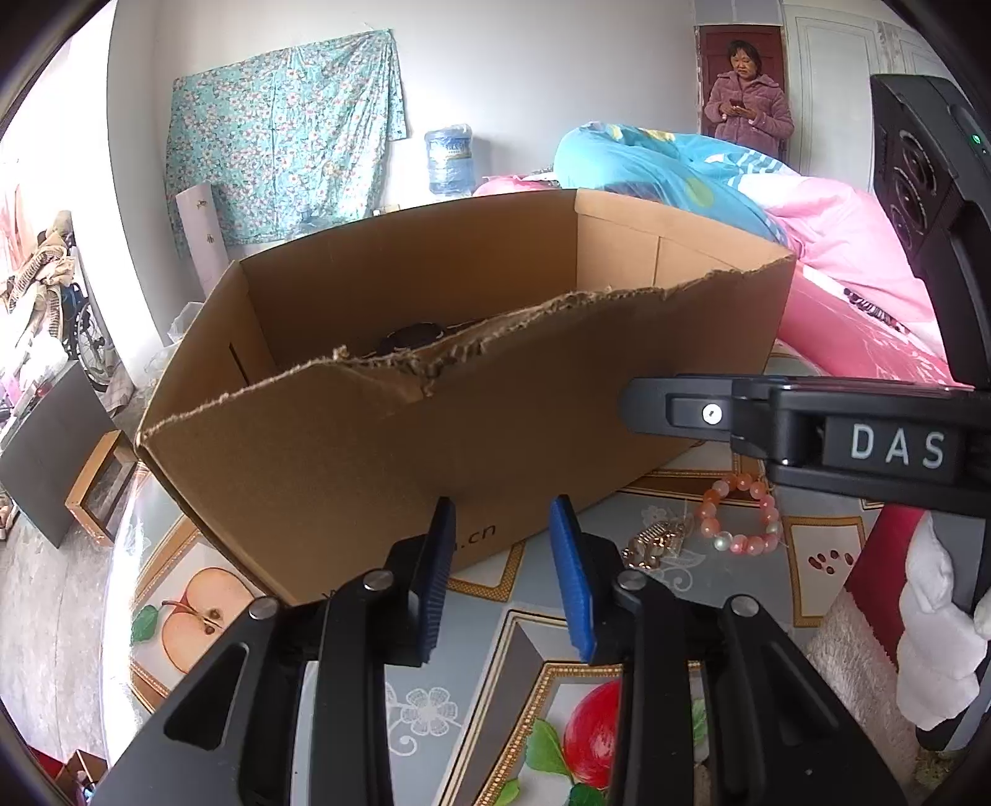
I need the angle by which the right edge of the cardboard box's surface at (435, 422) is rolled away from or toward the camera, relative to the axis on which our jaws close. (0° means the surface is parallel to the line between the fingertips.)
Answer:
25 degrees away
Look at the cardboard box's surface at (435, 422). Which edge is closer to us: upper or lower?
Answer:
upper
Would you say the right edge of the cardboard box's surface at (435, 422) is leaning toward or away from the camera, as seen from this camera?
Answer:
away
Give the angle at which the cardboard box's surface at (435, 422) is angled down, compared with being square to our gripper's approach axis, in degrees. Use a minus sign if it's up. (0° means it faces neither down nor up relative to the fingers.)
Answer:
22
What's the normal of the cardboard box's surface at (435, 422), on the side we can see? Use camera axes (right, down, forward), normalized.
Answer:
(0.43, 0.52, -0.74)
